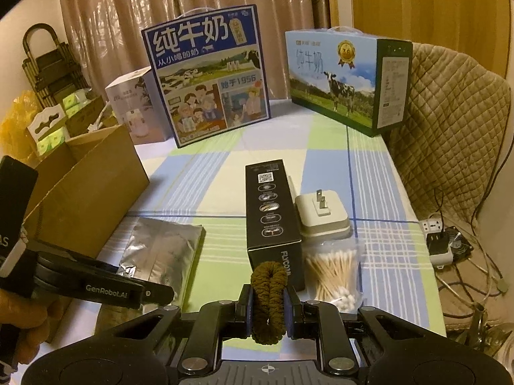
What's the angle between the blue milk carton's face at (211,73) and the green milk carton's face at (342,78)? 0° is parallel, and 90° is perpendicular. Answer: 82°
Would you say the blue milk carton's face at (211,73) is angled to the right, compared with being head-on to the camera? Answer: yes
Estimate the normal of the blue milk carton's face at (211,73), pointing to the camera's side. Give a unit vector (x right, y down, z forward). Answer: [0.36, 0.55, -0.76]
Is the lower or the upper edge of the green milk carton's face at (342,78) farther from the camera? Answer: lower
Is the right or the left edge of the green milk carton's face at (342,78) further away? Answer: left
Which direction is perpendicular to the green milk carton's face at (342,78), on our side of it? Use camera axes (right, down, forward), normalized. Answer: [-0.86, 0.40, -0.30]
